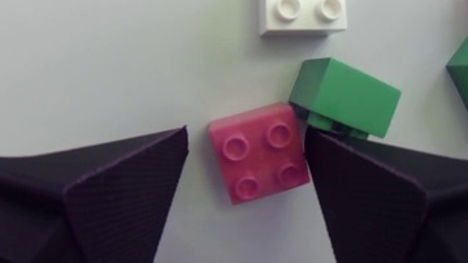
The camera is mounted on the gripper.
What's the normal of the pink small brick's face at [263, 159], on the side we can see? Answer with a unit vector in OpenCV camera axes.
x=0.02, y=0.16, z=-0.99
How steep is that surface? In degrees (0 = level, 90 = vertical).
4°
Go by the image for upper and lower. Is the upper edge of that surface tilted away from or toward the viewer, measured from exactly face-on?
Toward
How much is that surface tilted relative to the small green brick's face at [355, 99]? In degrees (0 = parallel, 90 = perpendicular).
2°
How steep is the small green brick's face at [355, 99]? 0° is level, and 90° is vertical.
2°
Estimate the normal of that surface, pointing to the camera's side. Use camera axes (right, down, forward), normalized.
x=0.03, y=0.19, z=-0.98
